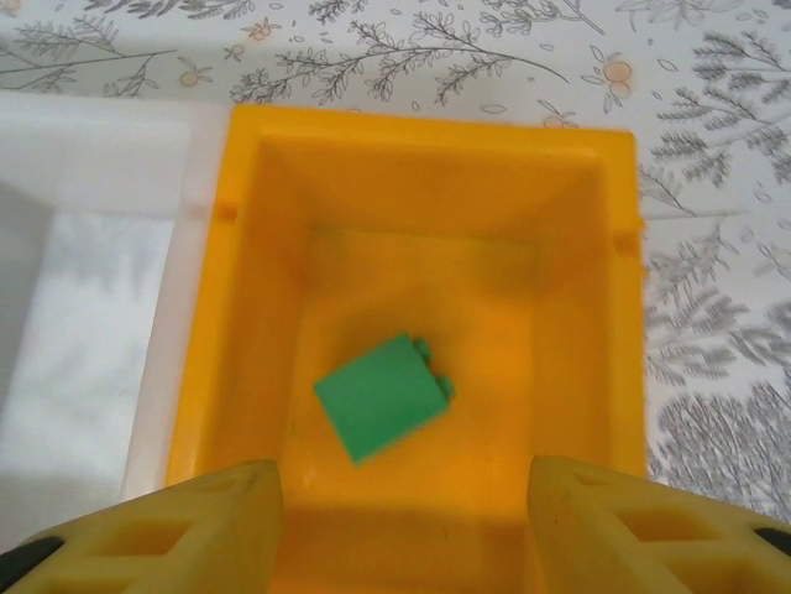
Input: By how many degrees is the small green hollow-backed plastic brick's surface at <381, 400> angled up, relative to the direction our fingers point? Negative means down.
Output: 38
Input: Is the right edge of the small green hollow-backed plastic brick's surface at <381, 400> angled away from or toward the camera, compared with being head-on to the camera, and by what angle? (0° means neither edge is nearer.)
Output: Toward by 4°.
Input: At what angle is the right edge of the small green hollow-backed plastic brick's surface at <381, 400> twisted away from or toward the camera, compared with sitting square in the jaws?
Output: Toward by 1°.
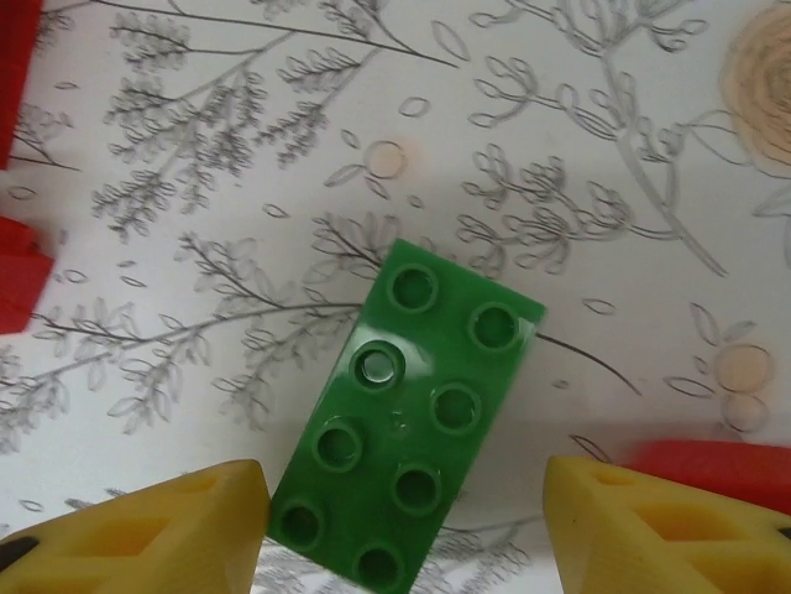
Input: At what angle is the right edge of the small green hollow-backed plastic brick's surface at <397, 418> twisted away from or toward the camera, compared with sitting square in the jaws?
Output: Toward by 4°.
